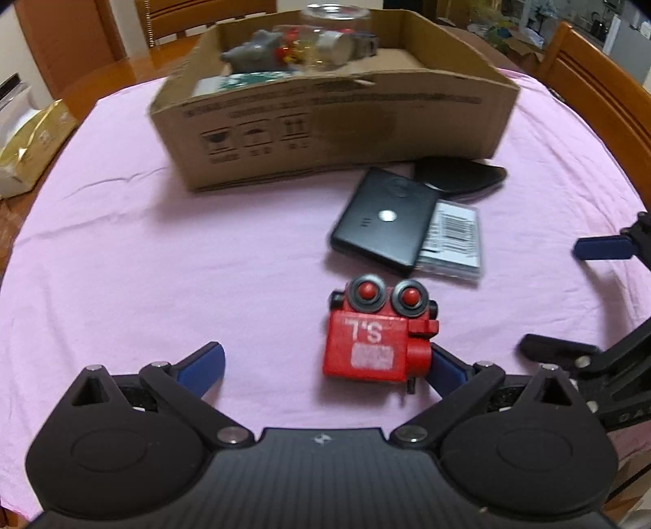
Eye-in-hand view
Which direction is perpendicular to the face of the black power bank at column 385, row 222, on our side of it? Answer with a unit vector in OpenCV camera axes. [-0.01, -0.49, -0.87]
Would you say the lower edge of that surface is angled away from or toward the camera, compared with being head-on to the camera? Toward.
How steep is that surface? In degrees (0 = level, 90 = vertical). 0 degrees.
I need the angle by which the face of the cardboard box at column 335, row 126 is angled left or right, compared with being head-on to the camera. Right by 12 degrees.
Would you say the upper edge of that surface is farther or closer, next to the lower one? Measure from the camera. Closer.
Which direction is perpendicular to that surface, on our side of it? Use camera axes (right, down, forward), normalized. [0.14, 0.85, -0.50]
